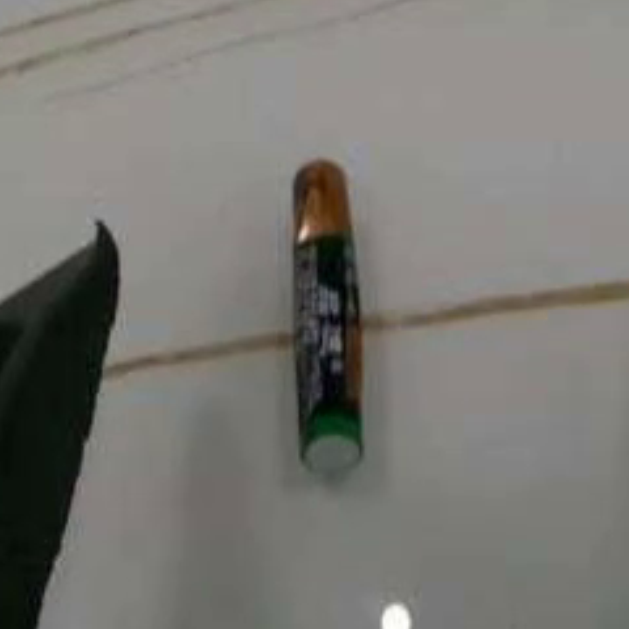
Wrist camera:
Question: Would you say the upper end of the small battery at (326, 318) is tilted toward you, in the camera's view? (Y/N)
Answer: N

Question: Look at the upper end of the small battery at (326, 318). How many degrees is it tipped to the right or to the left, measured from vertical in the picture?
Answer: left by 2°

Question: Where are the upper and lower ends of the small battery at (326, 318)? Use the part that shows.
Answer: (321, 160) and (331, 478)

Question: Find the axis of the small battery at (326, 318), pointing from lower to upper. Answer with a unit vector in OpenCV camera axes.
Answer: x=-0.03, y=-0.84, z=0.55

